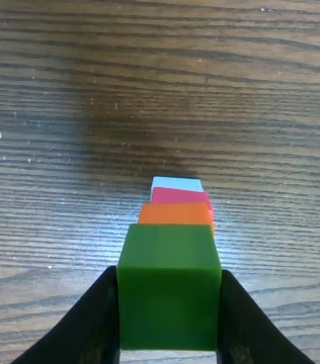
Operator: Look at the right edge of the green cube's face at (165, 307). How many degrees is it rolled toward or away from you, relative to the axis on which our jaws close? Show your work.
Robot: Normal (right, down, forward): [-0.05, 0.11, -0.99]
Line between the fingertips: [0.99, 0.00, -0.10]
Result: 3° away
